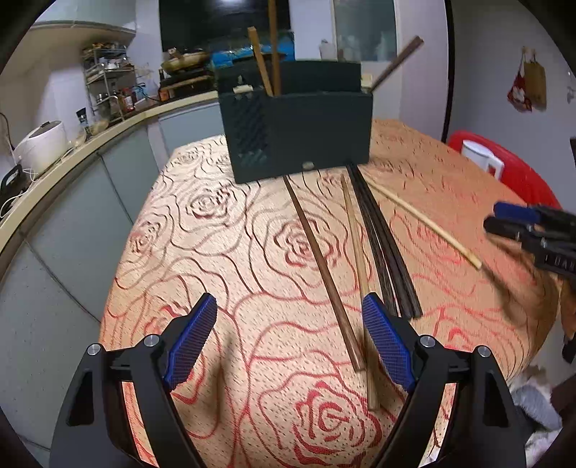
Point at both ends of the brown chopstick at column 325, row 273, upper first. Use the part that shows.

column 285, row 175 and column 361, row 371

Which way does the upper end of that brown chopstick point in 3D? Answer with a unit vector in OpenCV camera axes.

[-0.19, -0.64, 0.74]

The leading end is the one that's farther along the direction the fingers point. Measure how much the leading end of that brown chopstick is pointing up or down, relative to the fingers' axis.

27 degrees up

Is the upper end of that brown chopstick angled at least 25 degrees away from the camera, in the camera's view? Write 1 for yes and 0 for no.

1

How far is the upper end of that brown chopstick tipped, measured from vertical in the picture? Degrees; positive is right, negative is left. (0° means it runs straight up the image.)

-21

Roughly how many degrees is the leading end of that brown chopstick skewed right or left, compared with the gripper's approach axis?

12 degrees left

